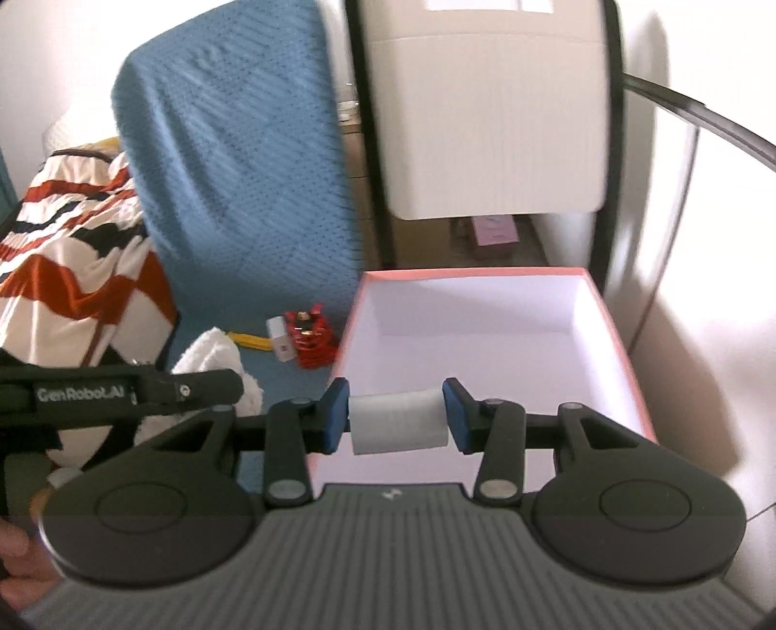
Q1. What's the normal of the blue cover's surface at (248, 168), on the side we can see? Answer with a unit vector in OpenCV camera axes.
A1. x=-0.16, y=0.57, z=-0.81

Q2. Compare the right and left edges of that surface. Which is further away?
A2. the left edge

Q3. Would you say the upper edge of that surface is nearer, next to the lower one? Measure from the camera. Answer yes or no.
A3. yes

